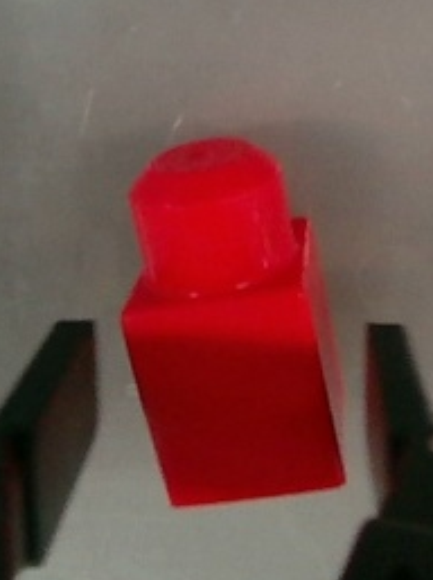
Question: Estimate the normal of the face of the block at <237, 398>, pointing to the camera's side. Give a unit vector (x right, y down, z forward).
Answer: x=-0.12, y=0.43, z=-0.89

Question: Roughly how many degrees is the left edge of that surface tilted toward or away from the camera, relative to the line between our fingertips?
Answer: away from the camera by 3°

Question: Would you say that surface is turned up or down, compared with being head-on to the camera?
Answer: down

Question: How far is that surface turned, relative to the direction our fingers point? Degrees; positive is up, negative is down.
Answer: -7

